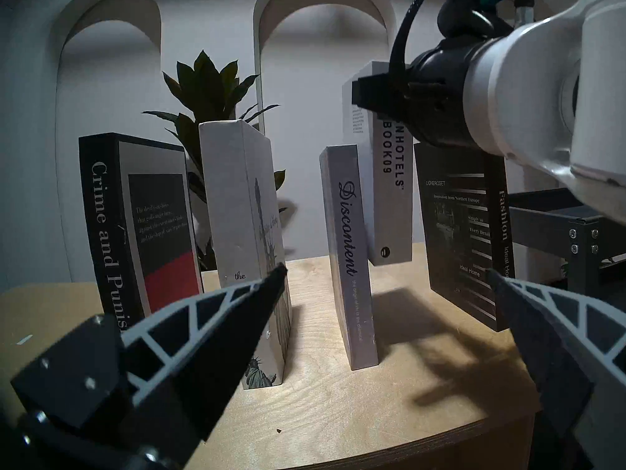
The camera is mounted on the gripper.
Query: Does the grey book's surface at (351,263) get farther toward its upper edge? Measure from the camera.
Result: No
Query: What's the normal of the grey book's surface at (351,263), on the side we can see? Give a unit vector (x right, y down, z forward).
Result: [-0.03, 0.20, -0.98]
